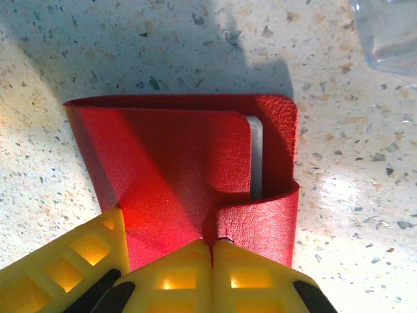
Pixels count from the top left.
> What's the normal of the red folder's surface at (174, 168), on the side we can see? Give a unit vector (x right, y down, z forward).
x=-0.28, y=0.40, z=-0.87
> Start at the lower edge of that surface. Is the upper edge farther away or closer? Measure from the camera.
closer
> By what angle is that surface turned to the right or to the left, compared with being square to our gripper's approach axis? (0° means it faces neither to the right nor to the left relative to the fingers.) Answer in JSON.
{"direction": "left", "degrees": 16}
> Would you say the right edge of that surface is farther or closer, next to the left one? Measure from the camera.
closer
